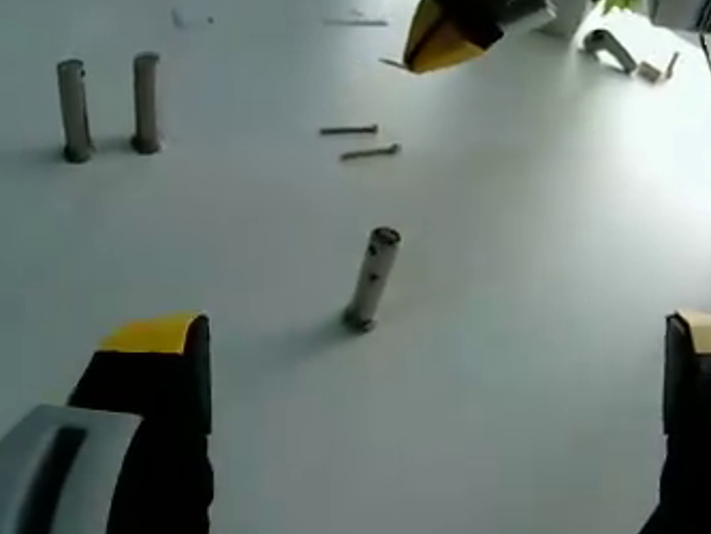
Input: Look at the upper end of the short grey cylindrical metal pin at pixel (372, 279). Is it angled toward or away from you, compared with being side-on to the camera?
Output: Toward.
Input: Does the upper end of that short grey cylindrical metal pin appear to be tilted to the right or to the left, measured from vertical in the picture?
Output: Right.
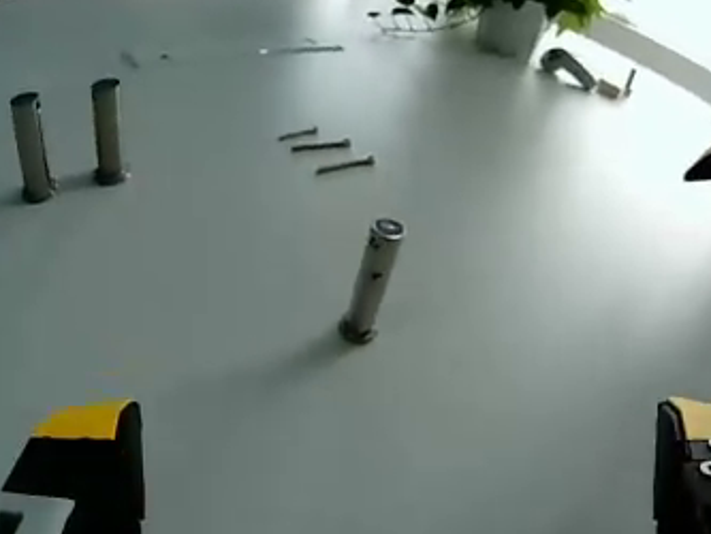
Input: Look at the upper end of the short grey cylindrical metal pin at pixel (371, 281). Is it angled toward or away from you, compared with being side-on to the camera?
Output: Toward.
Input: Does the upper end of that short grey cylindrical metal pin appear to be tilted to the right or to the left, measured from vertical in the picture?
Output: Right.
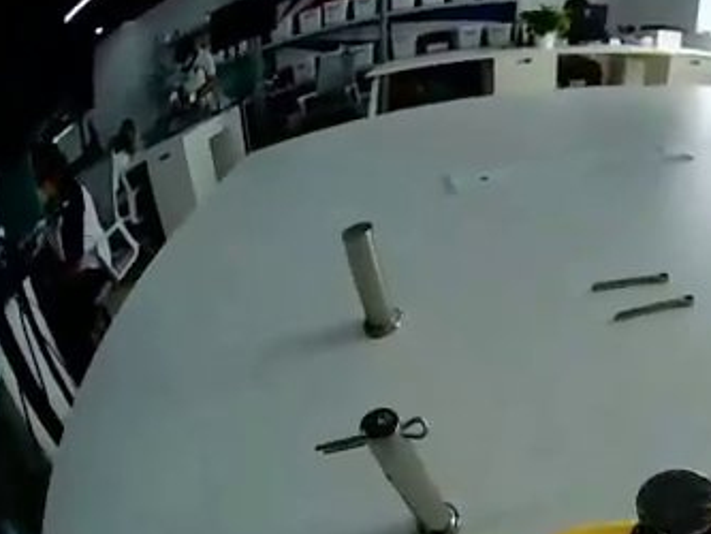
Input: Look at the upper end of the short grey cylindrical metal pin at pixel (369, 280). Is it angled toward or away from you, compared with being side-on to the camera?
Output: Toward.
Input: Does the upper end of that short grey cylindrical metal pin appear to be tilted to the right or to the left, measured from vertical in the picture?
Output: Left.
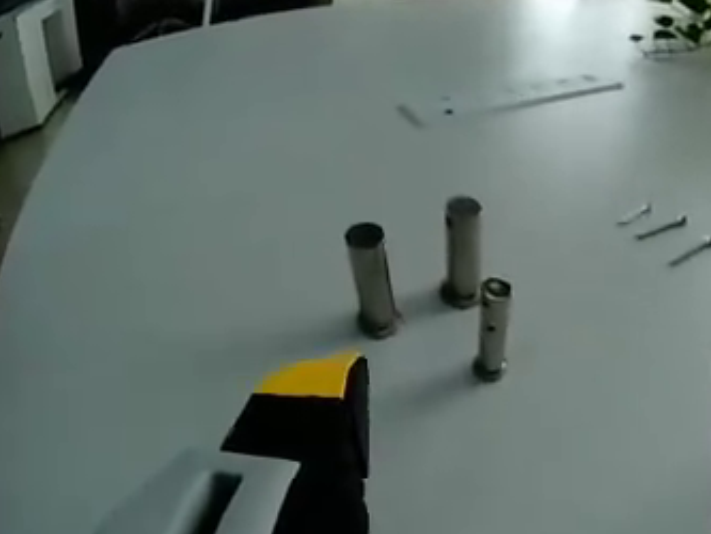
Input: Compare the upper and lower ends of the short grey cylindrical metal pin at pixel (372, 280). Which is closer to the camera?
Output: Upper.
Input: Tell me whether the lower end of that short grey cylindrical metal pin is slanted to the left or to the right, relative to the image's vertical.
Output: Right.
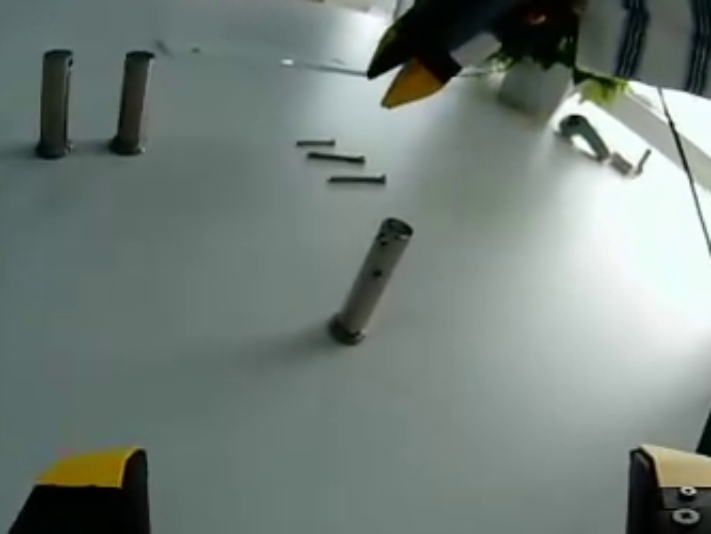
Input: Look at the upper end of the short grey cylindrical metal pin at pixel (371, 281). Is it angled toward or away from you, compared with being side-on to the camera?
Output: Toward.
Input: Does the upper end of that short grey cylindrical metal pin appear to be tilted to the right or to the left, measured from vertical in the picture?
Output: Right.
